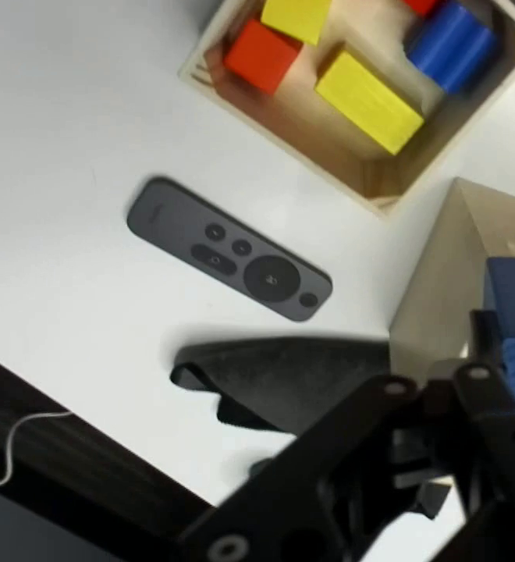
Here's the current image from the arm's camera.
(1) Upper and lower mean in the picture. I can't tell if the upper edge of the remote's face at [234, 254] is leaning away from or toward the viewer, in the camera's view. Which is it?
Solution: toward
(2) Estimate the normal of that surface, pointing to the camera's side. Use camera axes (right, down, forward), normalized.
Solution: [-0.13, 0.51, -0.85]
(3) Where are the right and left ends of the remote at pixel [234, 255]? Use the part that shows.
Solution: [321, 307] and [137, 197]
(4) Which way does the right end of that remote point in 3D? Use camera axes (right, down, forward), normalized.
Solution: [0.84, 0.51, 0.17]
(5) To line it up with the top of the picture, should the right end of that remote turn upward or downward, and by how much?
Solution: turn it up by 31°
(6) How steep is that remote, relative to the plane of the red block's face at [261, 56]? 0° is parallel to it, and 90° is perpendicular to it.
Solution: 3°
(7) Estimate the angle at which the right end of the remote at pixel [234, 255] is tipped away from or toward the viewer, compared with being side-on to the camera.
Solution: away by 7°
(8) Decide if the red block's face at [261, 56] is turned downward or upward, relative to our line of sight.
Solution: down
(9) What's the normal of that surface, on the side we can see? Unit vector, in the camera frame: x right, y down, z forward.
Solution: [-0.10, 0.53, -0.84]
